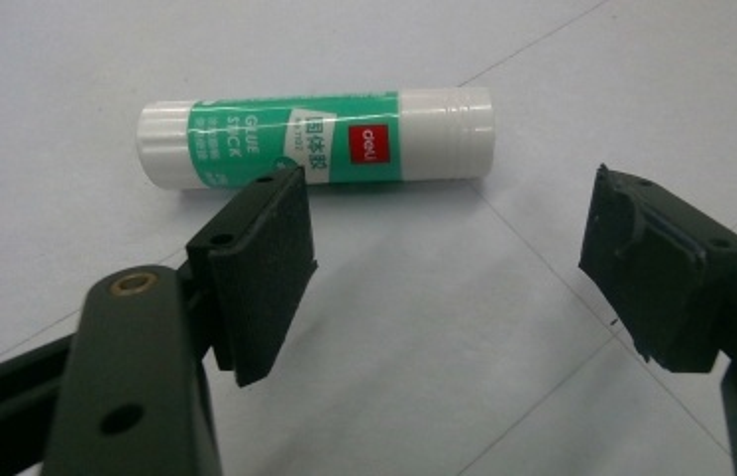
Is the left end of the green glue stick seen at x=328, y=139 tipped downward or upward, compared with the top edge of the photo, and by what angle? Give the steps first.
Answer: Ends: left x=136, y=140; right x=494, y=139
Result: 0°
